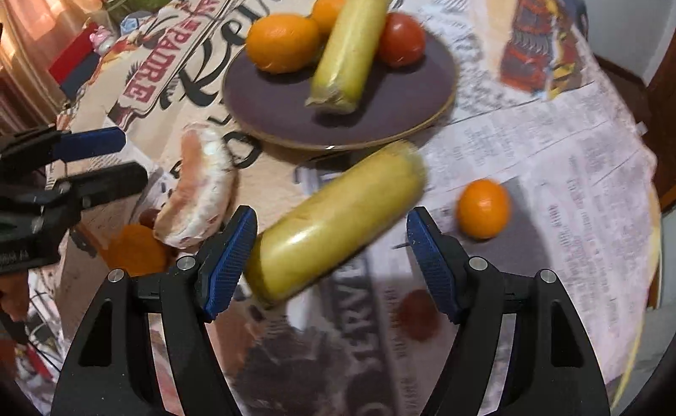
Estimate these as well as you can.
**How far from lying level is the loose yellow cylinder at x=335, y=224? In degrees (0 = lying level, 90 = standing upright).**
1 deg

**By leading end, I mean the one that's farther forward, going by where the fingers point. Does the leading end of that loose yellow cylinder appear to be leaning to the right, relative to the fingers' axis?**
yes

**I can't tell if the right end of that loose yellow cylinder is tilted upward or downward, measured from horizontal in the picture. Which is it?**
up

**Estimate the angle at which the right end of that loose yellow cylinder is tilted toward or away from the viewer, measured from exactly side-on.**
8 deg away

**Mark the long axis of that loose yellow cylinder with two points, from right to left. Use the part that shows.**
x=419, y=151 and x=247, y=290

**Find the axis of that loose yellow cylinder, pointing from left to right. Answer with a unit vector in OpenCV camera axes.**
[0.77, -0.62, 0.16]

